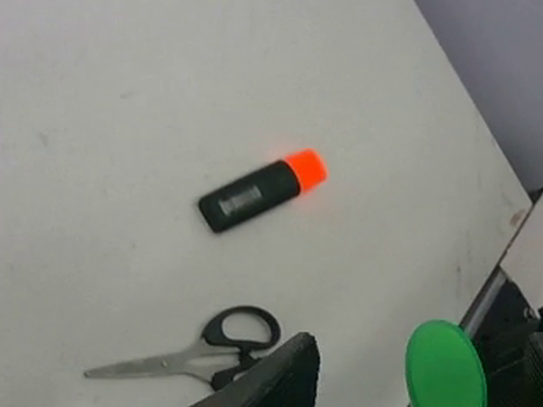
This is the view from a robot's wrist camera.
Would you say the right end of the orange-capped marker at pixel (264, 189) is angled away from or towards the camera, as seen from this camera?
Away from the camera.

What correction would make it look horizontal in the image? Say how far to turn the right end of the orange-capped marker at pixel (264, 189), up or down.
Turn it 26 degrees down.

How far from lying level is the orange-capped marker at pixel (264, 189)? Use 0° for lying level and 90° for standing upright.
4 degrees.

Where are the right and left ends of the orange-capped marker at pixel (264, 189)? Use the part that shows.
(321, 161) and (204, 218)

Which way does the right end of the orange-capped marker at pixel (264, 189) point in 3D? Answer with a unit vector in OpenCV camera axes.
(0.65, -0.35, 0.68)

